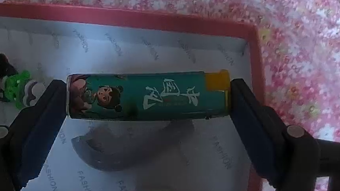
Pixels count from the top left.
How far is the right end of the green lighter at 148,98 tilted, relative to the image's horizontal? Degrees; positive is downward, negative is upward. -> -1
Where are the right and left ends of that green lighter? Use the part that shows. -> 230,94 and 67,96
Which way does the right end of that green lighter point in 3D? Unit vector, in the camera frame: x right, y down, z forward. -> x=1.00, y=-0.03, z=0.02
